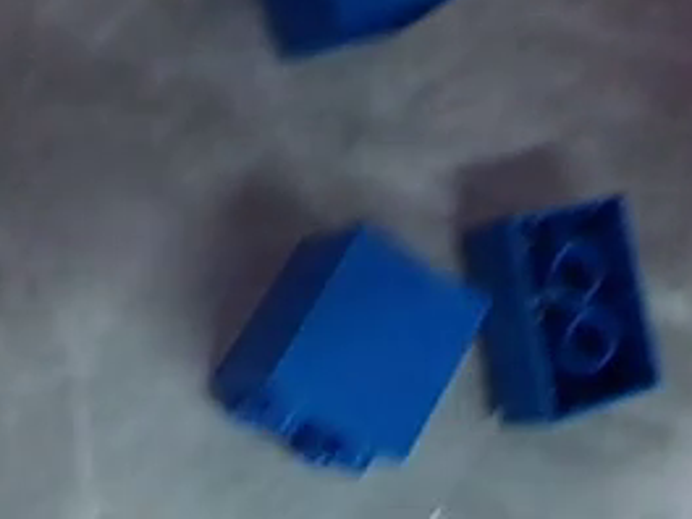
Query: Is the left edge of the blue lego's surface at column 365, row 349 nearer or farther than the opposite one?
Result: Nearer
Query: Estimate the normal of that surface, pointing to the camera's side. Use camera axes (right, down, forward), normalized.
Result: (0.42, -0.10, -0.90)
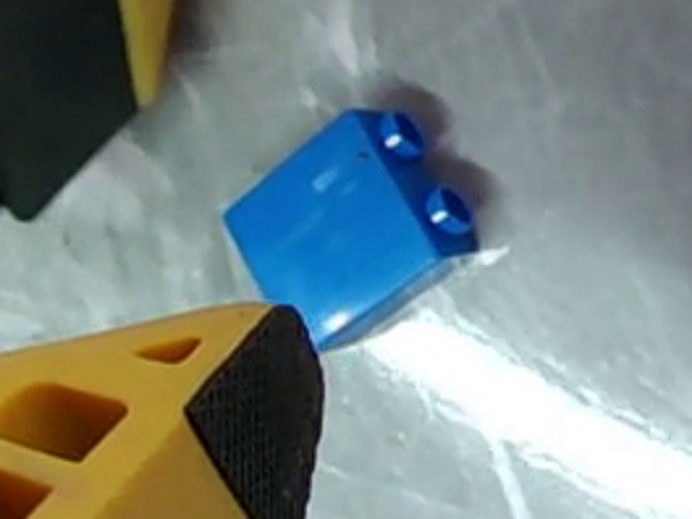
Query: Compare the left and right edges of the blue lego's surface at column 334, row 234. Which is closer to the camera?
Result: The right edge
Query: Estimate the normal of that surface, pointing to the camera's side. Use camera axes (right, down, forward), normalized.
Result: (-0.53, 0.12, -0.84)
